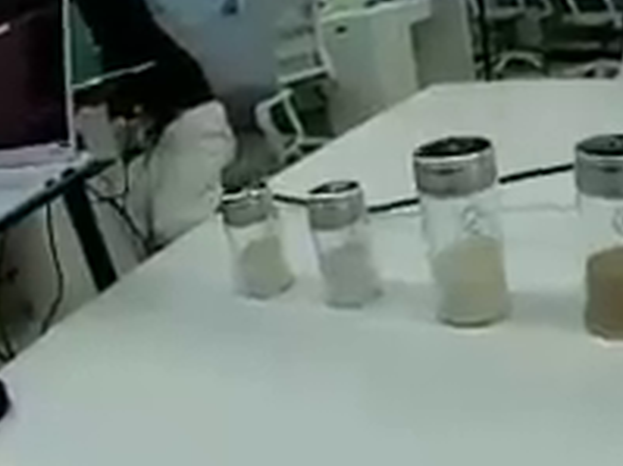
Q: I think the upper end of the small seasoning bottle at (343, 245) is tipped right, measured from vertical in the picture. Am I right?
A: Nope
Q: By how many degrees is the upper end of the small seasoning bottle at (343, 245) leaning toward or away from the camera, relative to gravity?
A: Away from the camera by 3 deg
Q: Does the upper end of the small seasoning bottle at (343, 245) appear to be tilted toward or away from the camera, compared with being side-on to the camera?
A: Toward the camera
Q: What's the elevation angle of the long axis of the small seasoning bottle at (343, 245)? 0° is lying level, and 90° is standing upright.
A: 86 deg
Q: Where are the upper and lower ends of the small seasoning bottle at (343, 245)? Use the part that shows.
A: (331, 182) and (355, 307)
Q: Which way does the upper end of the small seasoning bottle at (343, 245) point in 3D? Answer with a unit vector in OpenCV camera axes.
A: [-0.19, -0.93, -0.32]
